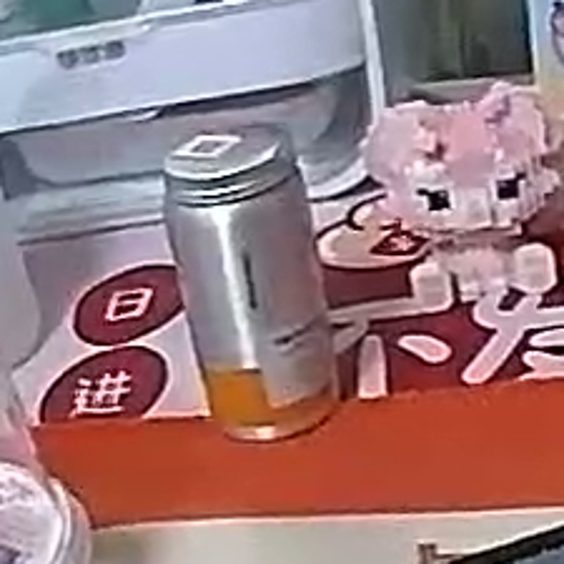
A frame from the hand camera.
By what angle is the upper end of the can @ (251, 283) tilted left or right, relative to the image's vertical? 10 degrees left
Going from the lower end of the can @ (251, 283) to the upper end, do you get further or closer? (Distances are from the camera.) closer
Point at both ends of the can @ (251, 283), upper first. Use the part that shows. (225, 128) and (278, 439)
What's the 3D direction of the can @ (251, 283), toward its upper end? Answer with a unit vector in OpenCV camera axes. x=-0.16, y=-0.91, z=-0.39
